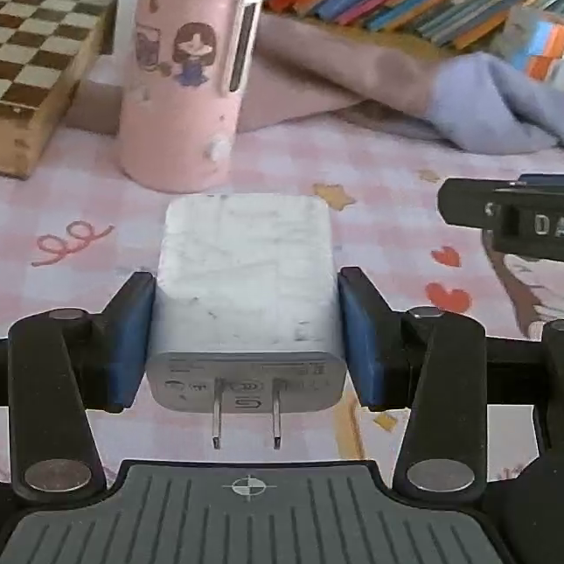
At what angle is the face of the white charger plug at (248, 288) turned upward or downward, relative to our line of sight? up by 35 degrees
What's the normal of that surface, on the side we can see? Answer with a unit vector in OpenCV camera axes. [0.02, -0.58, -0.81]
